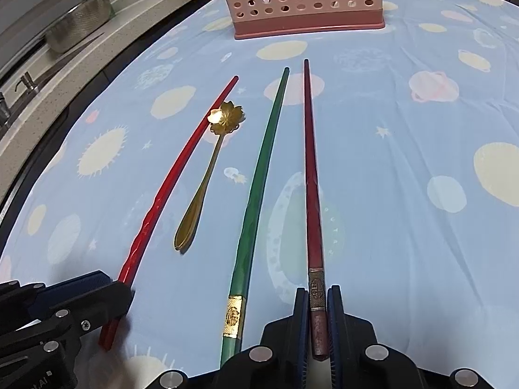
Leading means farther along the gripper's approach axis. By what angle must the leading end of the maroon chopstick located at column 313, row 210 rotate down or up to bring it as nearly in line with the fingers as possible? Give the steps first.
Ends: upper column 306, row 59; lower column 321, row 361
Axis, lower to upper (right, down, forward): (0.06, -0.79, 0.61)
Fingers: (0.20, -0.15, 0.97)
Result: Turn it down by 44°.
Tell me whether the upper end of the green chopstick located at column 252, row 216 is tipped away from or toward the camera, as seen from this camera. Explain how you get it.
Ends: upper column 288, row 67; lower column 229, row 366
Axis, lower to upper (right, down, forward): (0.16, -0.80, 0.58)
Result: Away from the camera.
